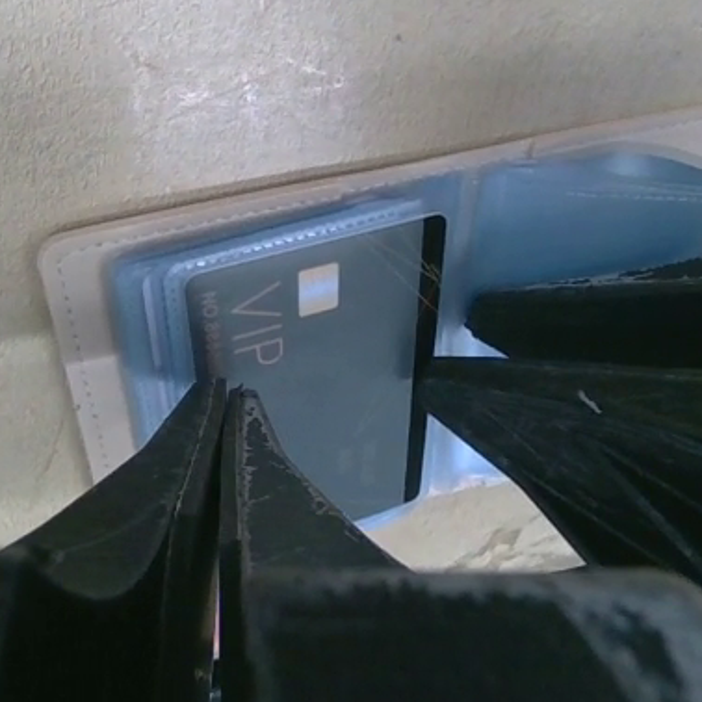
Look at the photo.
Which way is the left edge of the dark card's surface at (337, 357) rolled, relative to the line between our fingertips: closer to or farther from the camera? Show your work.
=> Normal (right, down, forward): x=0.43, y=0.54, z=-0.72
Line between the fingertips: x=0.99, y=0.00, z=0.12
Result: closer to the camera
